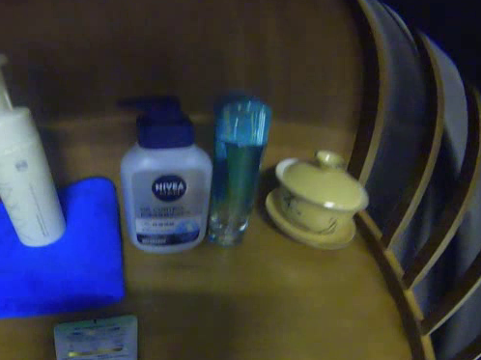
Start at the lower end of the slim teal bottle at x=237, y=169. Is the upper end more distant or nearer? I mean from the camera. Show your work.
Ends: upper x=241, y=95; lower x=224, y=245
Axis, lower to upper (right, down, forward): x=0.14, y=-0.80, z=-0.58
Result: Nearer.
